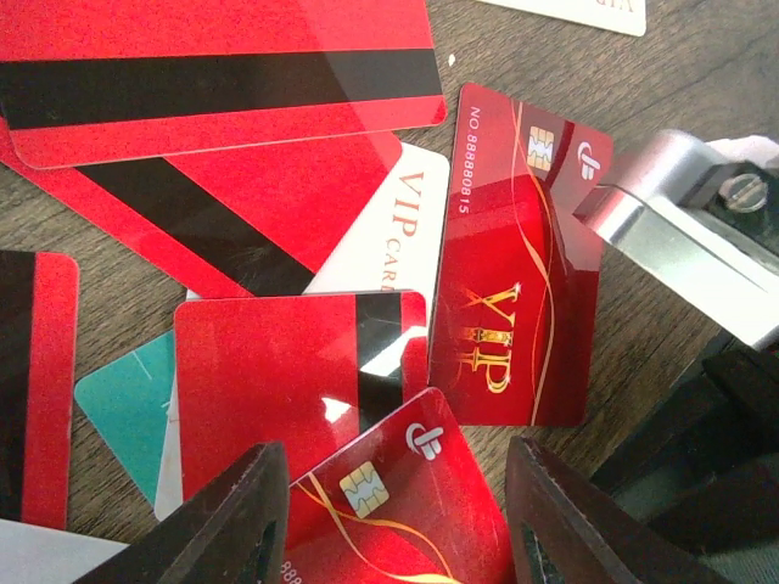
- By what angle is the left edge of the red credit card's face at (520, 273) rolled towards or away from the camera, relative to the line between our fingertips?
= towards by 26 deg
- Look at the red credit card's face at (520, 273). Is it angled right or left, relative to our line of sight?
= right
